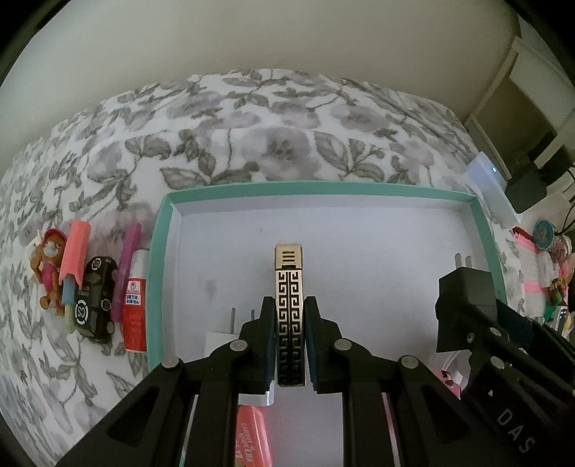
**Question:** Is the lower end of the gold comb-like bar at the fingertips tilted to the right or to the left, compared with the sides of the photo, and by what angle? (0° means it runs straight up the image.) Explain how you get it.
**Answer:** Ends: lower (292, 386); upper (288, 243)
Result: 1° right

